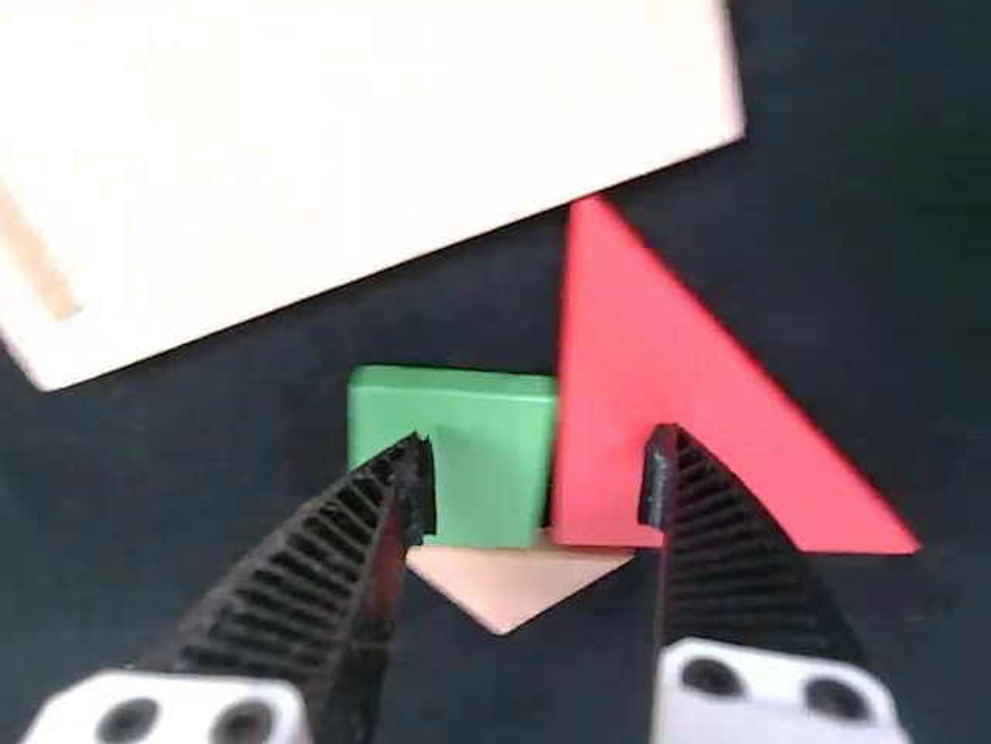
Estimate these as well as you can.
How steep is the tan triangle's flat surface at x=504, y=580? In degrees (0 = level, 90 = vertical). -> 1°.
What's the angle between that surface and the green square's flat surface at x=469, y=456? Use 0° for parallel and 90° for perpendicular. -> 3°.
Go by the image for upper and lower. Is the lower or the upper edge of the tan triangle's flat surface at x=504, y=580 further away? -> Lower.
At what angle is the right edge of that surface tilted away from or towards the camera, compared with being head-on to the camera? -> Away by 3°.
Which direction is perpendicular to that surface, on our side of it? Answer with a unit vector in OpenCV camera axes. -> [0.03, 0.47, -0.88]
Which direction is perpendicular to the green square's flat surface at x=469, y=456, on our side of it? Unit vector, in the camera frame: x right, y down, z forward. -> [0.00, 0.43, -0.90]
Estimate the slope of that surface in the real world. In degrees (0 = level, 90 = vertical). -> 3°.
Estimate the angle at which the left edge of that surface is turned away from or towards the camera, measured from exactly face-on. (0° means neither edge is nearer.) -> Away by 2°.
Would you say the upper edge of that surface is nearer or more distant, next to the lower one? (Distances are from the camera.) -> Nearer.
